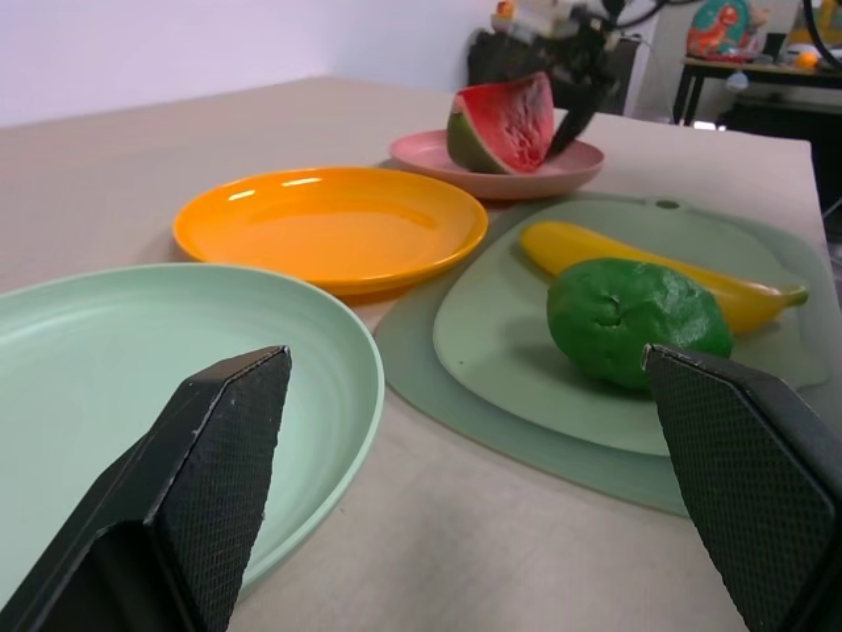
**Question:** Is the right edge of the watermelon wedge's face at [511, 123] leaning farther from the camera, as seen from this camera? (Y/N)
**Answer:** Y

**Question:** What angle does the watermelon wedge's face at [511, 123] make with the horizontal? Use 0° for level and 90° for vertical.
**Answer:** 70°.

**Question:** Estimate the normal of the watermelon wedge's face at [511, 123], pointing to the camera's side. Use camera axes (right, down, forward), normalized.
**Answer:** x=0.67, y=0.08, z=-0.74

